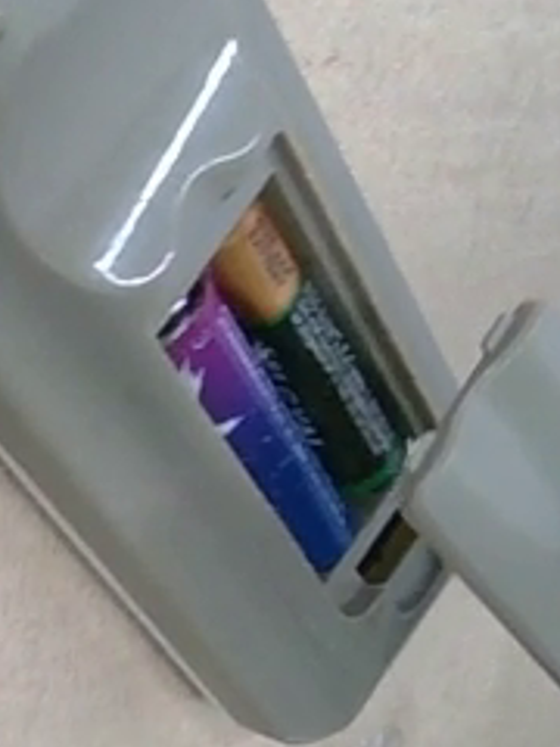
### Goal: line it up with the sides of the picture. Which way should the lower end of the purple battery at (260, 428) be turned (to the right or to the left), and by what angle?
Turn it to the left by 32°

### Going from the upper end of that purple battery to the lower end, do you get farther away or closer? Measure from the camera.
Farther away

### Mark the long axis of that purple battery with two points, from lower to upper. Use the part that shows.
(344, 562) and (176, 296)

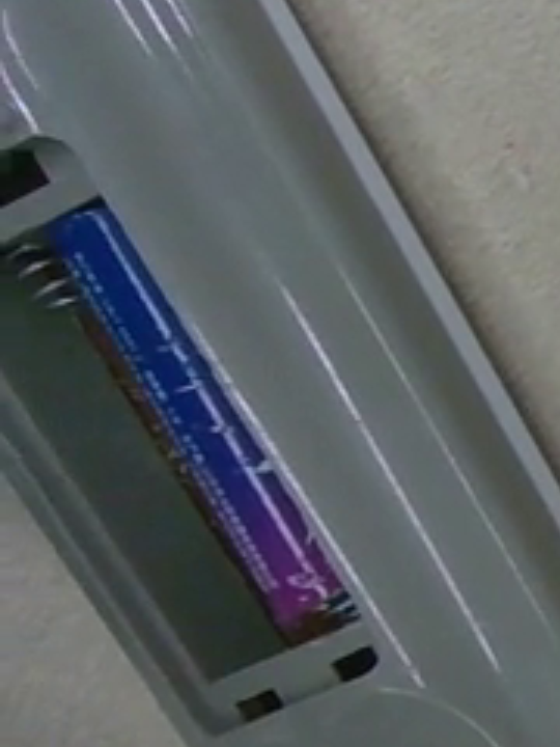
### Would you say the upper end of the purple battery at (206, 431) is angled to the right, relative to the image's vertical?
No

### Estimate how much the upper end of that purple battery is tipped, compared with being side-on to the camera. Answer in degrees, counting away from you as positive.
8

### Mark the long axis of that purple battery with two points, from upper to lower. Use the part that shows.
(65, 212) and (329, 628)

